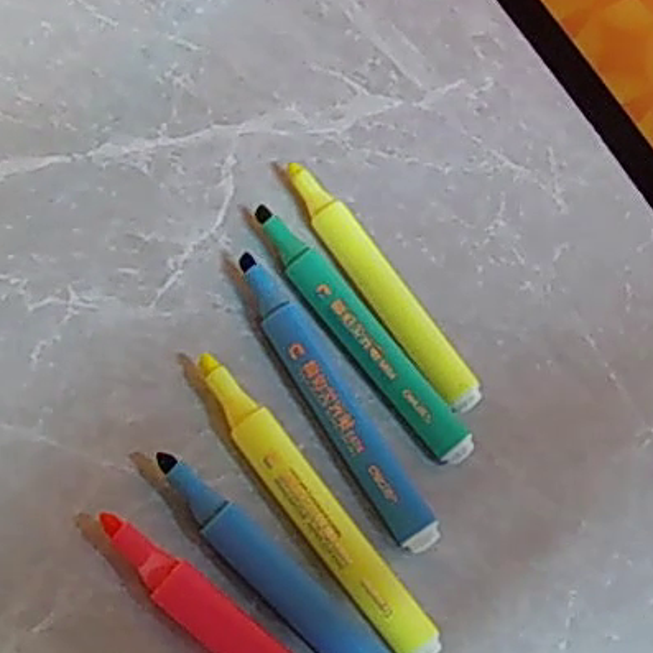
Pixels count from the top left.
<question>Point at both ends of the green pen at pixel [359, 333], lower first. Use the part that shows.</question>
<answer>[464, 458] and [257, 207]</answer>
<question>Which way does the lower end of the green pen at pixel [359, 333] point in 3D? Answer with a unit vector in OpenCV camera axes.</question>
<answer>x=0.64, y=0.76, z=-0.08</answer>
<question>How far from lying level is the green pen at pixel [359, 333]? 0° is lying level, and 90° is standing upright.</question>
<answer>1°</answer>
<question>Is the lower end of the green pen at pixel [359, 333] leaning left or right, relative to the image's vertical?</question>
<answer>Right</answer>
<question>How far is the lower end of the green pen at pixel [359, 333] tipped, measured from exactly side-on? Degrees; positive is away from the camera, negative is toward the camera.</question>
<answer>-3</answer>
